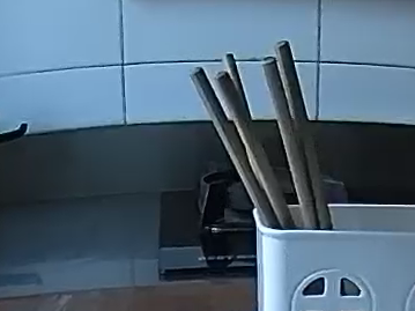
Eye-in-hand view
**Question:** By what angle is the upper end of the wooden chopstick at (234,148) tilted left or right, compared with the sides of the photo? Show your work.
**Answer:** Ends: upper (195,68); lower (271,229)
Result: 25° left

